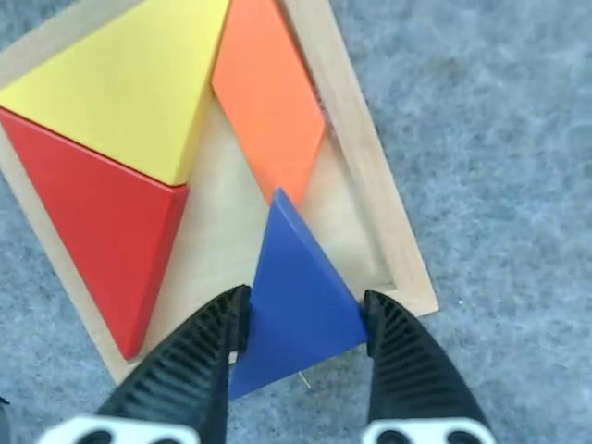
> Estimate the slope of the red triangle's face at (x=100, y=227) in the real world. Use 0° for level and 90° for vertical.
1 degree
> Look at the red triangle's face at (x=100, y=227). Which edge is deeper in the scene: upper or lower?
lower
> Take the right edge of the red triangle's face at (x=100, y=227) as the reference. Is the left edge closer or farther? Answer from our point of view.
farther
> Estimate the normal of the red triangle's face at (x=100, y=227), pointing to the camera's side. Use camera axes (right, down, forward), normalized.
x=-0.24, y=0.27, z=-0.93
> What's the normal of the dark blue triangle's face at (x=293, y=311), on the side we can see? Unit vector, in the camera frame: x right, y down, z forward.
x=-0.24, y=0.28, z=-0.93
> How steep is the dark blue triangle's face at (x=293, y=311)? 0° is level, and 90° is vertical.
2 degrees
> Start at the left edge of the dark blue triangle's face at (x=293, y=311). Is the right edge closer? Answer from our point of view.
yes
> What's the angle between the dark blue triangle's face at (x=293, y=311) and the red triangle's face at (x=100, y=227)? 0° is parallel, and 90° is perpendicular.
1 degree
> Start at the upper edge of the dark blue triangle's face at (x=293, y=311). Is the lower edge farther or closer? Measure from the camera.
farther
